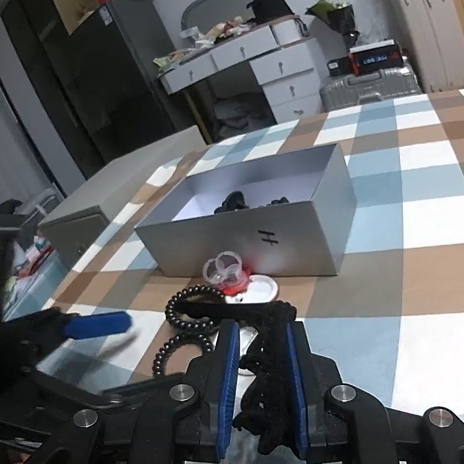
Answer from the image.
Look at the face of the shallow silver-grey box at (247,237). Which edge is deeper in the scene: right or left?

Left

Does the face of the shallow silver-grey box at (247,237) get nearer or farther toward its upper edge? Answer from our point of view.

Nearer

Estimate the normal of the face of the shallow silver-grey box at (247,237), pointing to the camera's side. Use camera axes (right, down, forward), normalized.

(-0.43, 0.61, -0.67)

